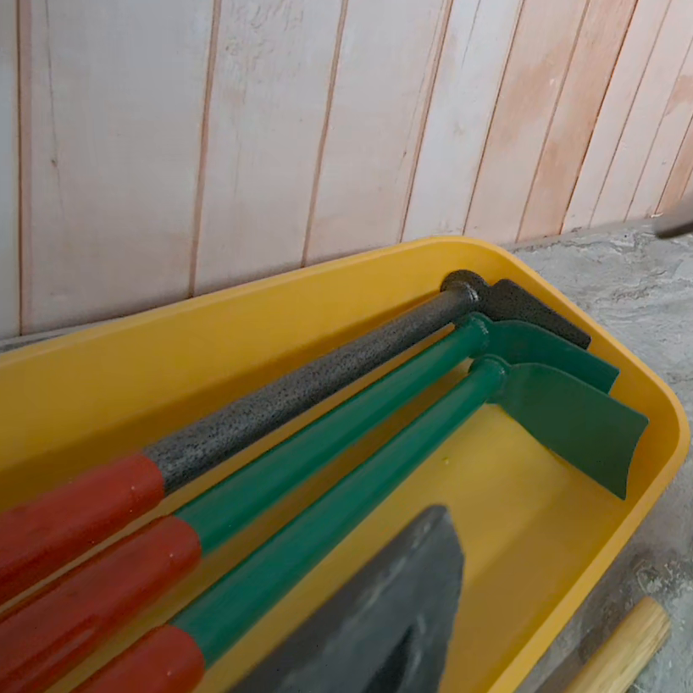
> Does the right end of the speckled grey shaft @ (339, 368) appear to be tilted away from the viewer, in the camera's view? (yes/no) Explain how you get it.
Ends: right (476, 290); left (155, 472)
Axis, left to right (right, down, forward): (0.65, -0.34, 0.68)
Result: yes
